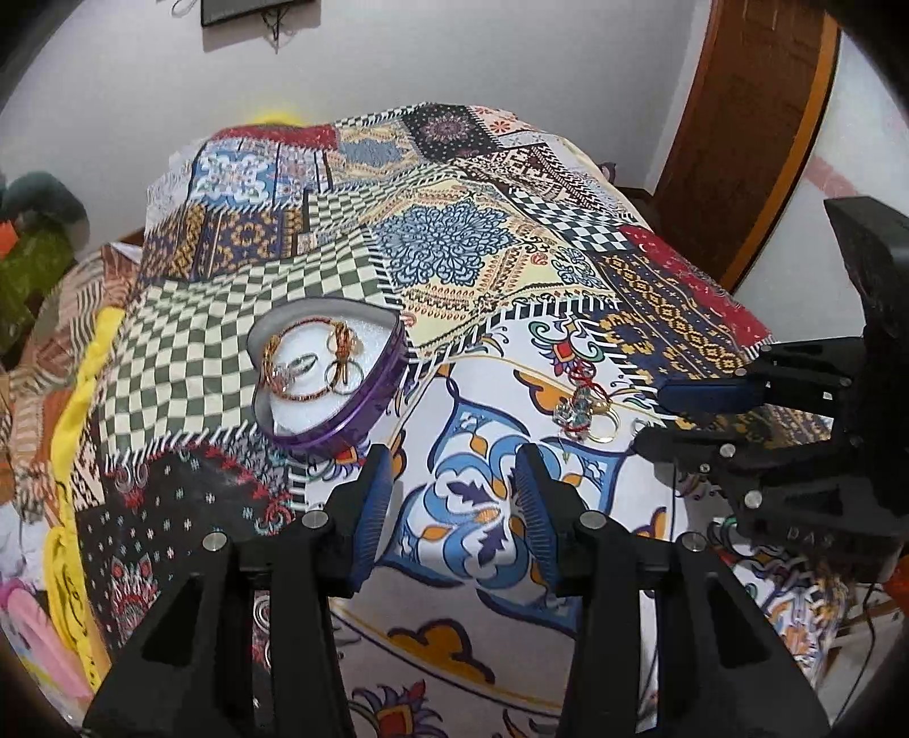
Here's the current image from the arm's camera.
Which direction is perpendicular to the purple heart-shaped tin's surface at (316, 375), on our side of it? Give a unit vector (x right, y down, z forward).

(-0.03, -0.54, -0.84)

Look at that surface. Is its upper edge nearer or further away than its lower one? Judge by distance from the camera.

Further away.

